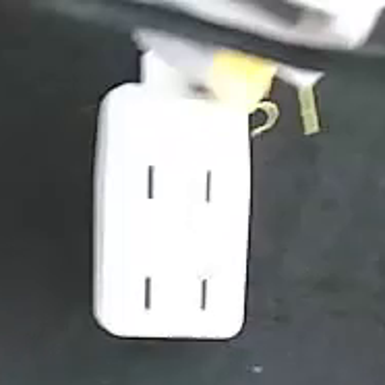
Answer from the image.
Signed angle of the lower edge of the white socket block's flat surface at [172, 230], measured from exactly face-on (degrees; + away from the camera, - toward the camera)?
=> 3
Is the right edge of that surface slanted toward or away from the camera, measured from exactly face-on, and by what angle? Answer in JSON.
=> {"direction": "away", "degrees": 12}
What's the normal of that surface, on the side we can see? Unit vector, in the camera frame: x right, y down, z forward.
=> x=0.23, y=0.02, z=-0.97
